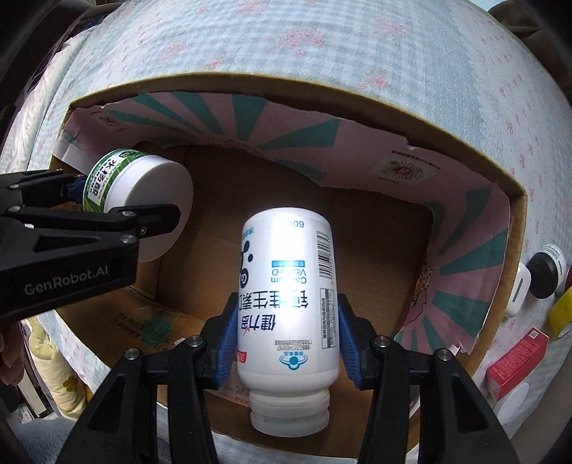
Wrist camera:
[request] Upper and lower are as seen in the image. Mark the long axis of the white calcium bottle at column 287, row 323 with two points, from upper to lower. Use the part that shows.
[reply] column 288, row 207 and column 286, row 437
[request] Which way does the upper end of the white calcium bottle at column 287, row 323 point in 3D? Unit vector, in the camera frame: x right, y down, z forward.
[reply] x=0.01, y=-0.95, z=0.32
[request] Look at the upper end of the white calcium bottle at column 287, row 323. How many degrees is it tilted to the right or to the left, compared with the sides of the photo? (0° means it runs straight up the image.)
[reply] 0 degrees
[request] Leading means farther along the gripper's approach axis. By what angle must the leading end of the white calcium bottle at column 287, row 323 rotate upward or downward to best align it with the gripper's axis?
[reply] turn it downward by 60 degrees
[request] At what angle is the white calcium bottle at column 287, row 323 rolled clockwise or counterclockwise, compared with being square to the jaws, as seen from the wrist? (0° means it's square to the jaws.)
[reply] 0 degrees
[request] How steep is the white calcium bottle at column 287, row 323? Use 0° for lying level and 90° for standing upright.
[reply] 20 degrees
